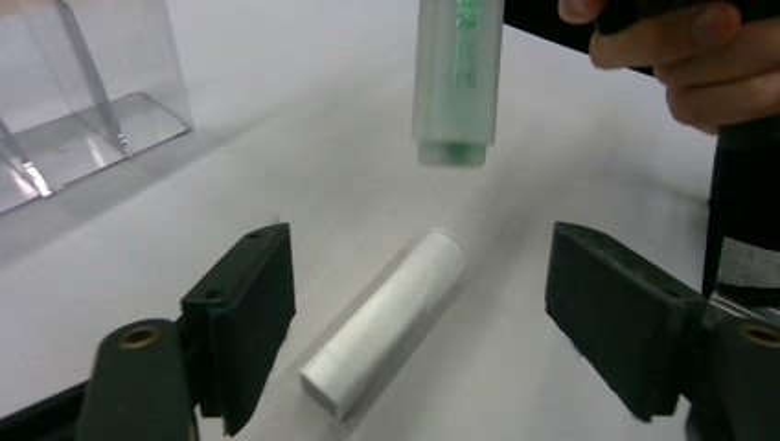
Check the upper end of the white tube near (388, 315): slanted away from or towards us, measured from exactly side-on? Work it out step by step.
Ends: upper (457, 240); lower (313, 397)
Axis, lower to upper (right, down, forward): x=0.61, y=-0.54, z=0.57
Result: away
